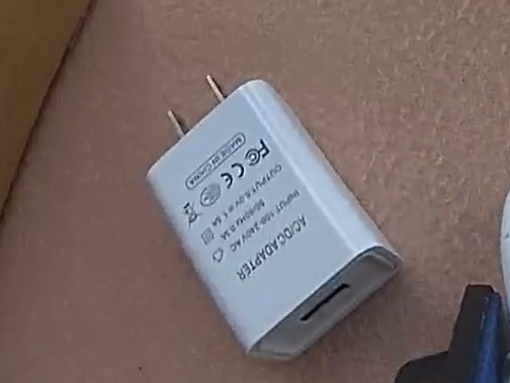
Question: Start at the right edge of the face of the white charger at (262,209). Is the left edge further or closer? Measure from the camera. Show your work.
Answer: Normal (right, down, forward): x=-0.45, y=-0.29, z=-0.85
Result: Further.

